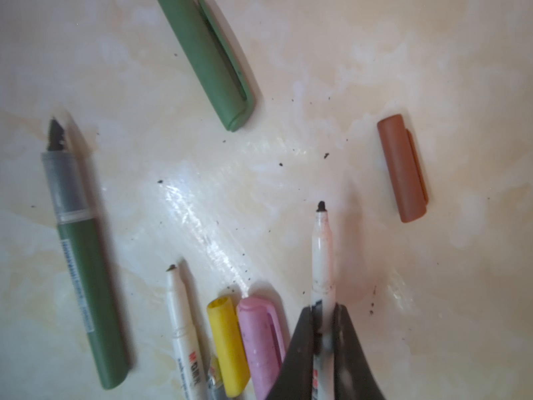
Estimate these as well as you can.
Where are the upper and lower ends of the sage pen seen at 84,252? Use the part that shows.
53,119 and 115,386
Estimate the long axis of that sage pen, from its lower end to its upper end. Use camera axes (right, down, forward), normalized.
(-0.17, -0.98, -0.09)
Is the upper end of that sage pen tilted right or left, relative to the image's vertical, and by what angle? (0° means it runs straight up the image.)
Left by 13 degrees
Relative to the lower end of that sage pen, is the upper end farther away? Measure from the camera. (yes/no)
No
